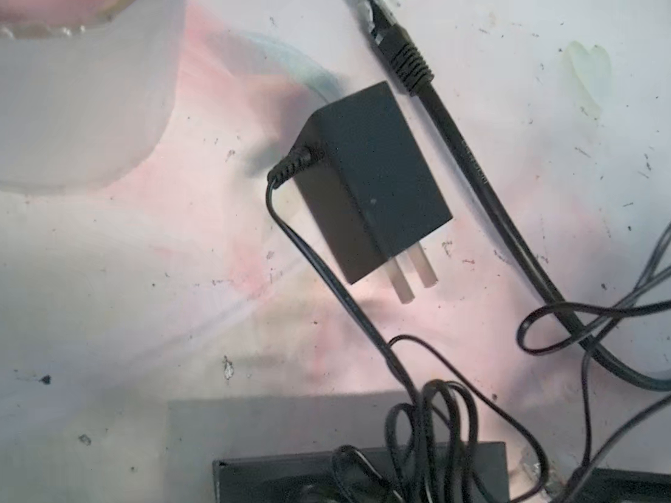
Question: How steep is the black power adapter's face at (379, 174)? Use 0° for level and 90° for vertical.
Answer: 3 degrees.

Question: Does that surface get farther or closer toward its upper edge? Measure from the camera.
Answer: Farther.

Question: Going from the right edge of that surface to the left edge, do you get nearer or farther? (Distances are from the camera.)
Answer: Nearer.

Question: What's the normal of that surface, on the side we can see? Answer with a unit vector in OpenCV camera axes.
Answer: (0.41, -0.33, -0.85)

